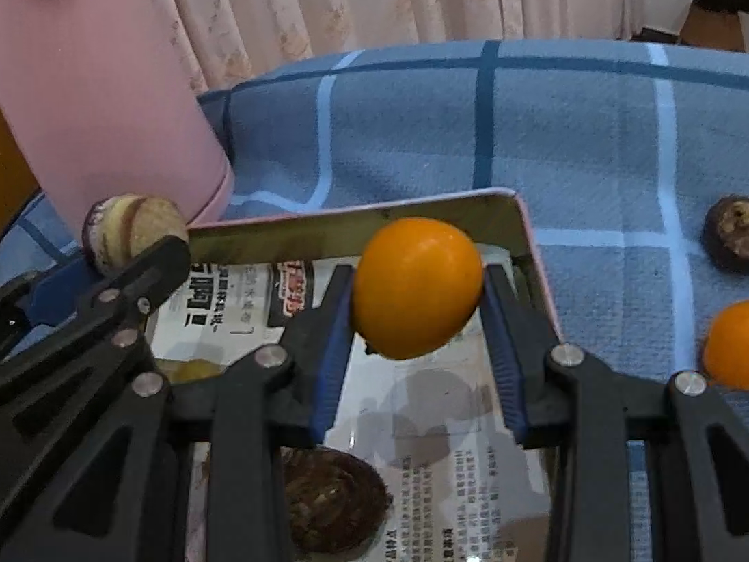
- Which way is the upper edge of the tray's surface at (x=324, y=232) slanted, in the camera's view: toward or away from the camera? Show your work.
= Normal (right, down, forward): x=-0.07, y=0.84, z=-0.54
Result: toward
